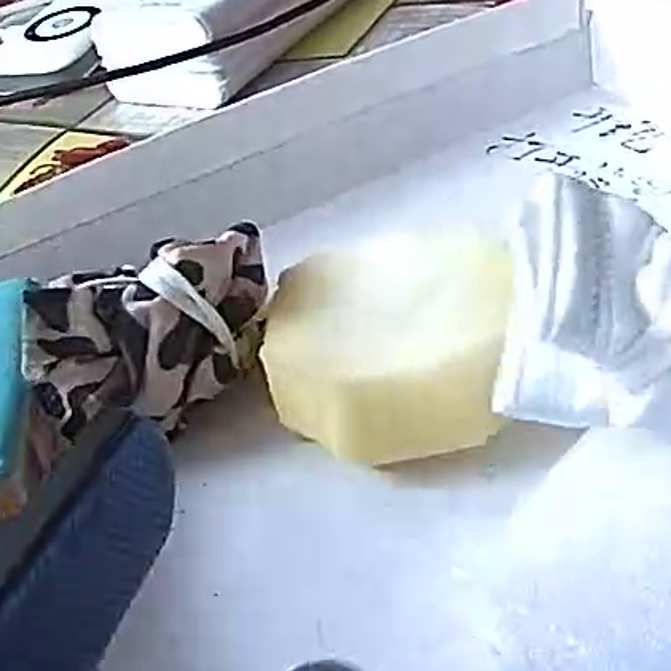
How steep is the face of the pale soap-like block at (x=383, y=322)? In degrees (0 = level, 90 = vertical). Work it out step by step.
Normal (right, down, forward): [-0.24, -0.77, -0.59]
Up: [-0.23, -0.75, -0.62]
Result: 2°
